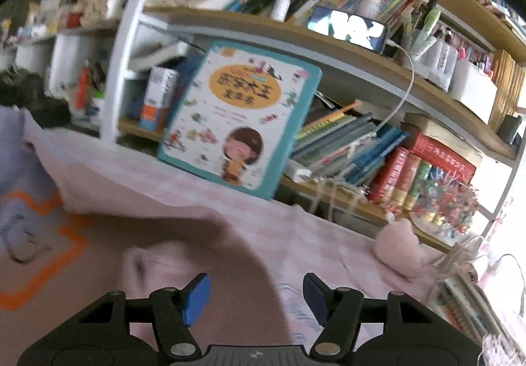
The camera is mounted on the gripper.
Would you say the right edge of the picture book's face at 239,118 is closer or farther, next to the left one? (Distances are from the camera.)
Closer
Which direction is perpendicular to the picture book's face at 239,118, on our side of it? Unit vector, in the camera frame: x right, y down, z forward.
(-0.13, -0.05, -0.99)
